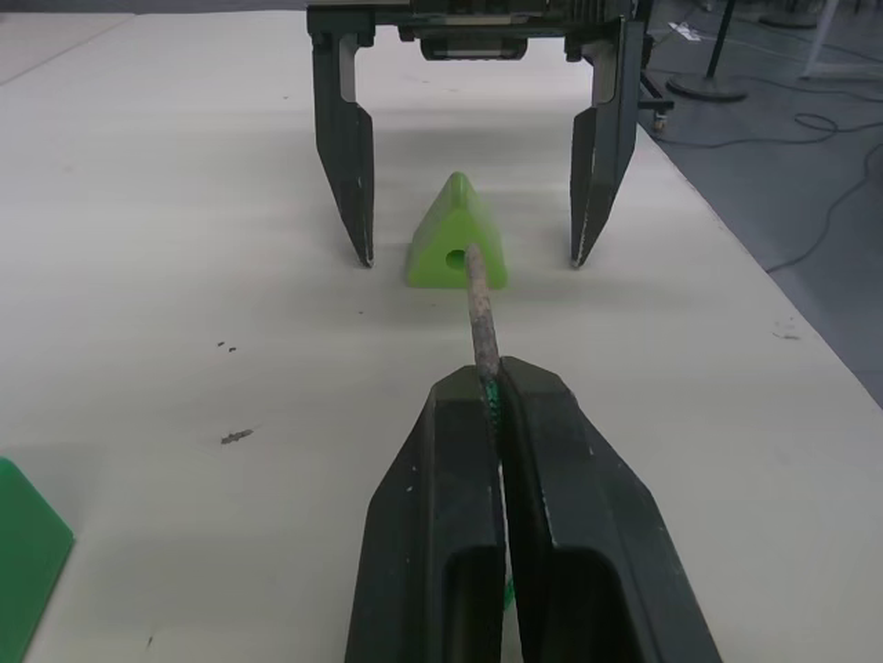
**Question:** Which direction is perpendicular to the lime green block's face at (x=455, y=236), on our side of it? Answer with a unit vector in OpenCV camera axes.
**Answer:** (-0.06, 0.52, -0.85)

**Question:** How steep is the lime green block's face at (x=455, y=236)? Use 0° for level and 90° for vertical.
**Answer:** 81 degrees

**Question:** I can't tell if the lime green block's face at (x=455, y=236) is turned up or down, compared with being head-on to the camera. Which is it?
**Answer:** down

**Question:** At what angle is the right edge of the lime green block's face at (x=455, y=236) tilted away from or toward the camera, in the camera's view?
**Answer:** 2 degrees toward the camera

